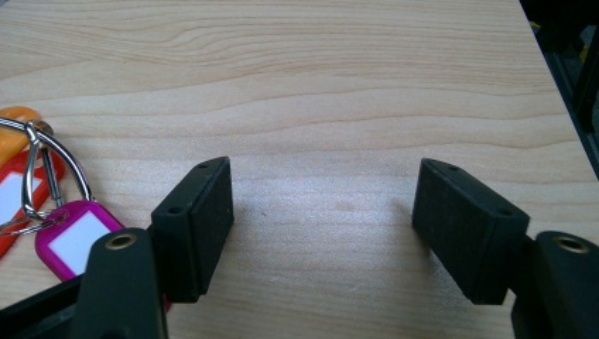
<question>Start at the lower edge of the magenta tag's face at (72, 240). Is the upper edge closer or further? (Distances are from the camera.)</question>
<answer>Further.</answer>
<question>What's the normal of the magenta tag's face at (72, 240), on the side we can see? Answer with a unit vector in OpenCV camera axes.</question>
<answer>[0.09, -0.47, -0.88]</answer>
